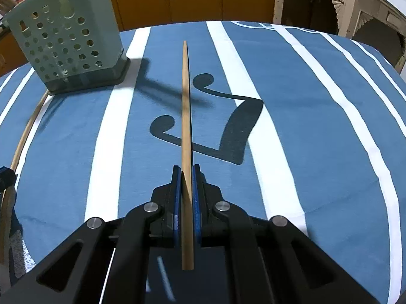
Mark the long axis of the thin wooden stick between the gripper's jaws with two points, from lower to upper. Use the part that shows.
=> <188, 270> and <185, 41>
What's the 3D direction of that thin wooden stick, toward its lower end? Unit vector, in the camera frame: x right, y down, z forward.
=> [0.06, 0.84, -0.53]
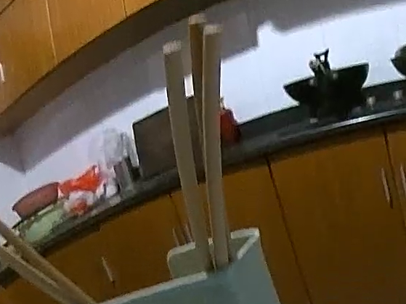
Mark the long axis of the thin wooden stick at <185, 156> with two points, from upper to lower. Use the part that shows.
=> <172, 41> and <207, 271>
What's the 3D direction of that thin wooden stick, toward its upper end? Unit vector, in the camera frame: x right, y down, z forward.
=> [-0.16, -0.88, -0.44]
